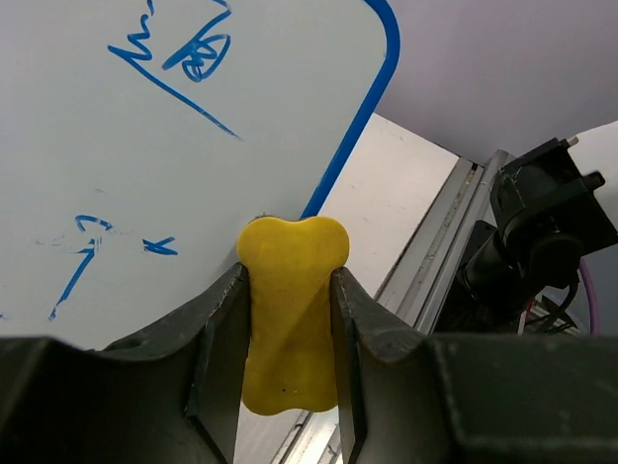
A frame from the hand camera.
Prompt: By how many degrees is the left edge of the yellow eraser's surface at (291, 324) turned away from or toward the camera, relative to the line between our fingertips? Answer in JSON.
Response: {"direction": "toward", "degrees": 2}

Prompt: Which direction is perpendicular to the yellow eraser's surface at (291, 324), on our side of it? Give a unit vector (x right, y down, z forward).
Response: [0.03, 0.03, -1.00]

